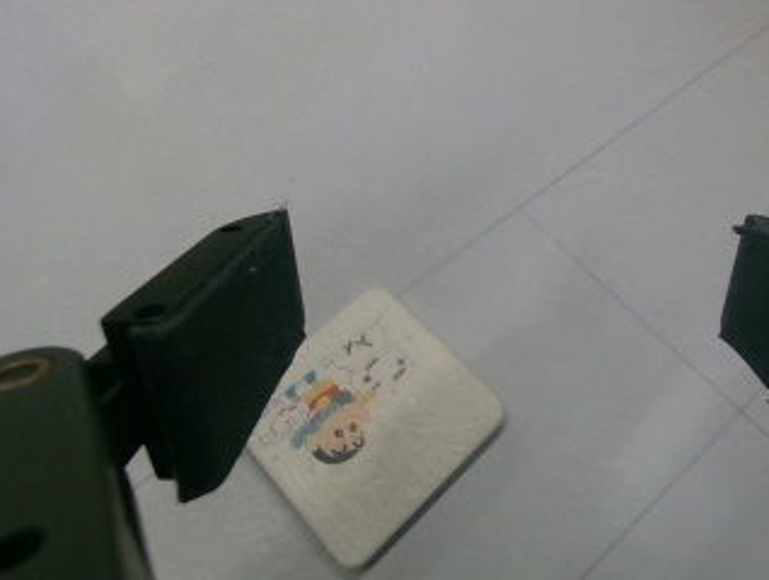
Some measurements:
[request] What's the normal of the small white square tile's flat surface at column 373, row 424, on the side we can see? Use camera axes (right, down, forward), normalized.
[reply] [-0.19, -0.44, -0.88]
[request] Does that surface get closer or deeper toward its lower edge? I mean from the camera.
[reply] closer
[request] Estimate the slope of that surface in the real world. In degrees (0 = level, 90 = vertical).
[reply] 2°
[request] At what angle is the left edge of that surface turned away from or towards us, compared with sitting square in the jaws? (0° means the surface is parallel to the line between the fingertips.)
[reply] away from us by 2°
